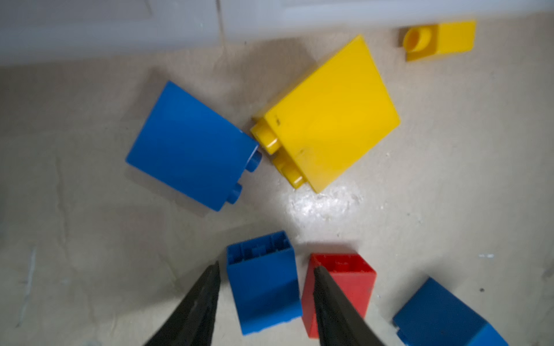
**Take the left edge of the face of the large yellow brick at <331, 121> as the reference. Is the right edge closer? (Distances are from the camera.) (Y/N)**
N

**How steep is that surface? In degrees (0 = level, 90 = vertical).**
0°

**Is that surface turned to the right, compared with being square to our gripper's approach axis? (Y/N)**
Y

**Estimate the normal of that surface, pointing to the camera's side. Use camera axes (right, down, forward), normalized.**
(0.23, 0.25, -0.94)

